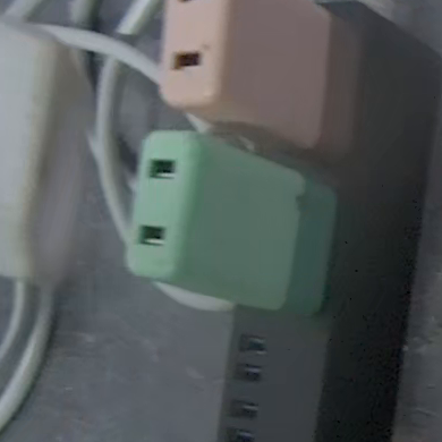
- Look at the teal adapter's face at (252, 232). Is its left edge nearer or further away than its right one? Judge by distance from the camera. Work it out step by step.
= Normal (right, down, forward): (0.51, 0.01, -0.86)
Result: nearer
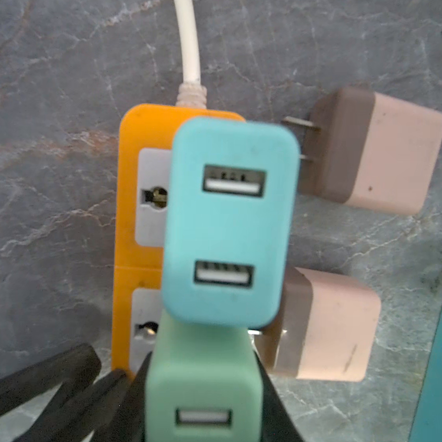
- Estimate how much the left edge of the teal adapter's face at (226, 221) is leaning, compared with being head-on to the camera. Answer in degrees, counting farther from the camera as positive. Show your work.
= Normal (right, down, forward): (0.11, 0.16, -0.98)
Result: -8
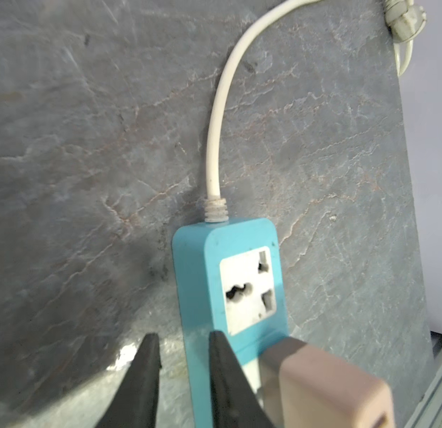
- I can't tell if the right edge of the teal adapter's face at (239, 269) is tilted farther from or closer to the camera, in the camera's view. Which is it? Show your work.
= Normal (right, down, forward): (0.63, -0.03, -0.78)
Result: farther
